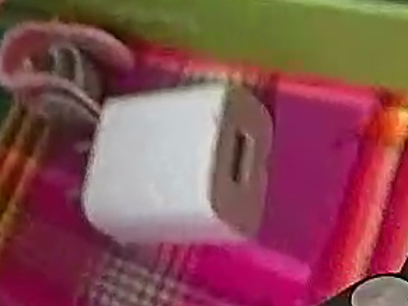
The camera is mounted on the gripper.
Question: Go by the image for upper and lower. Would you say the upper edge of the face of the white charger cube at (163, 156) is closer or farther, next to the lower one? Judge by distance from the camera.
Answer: farther

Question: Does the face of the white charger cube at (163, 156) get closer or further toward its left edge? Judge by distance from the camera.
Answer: further

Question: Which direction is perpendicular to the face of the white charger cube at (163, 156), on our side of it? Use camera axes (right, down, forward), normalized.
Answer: (-0.61, -0.39, -0.69)

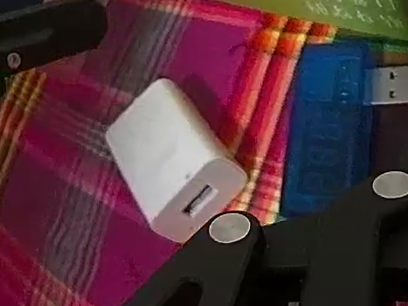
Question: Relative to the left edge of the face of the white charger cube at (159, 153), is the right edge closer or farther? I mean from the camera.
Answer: closer

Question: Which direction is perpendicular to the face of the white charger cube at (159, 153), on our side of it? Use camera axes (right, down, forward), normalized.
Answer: (-0.52, -0.42, -0.74)

